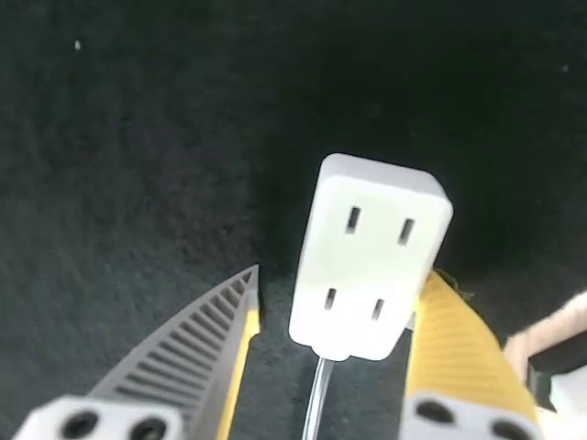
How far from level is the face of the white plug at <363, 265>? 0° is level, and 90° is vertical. 3°
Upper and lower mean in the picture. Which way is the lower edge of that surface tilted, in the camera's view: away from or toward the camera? Away from the camera
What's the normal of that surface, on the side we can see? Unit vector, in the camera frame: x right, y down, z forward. x=-0.13, y=0.43, z=-0.89
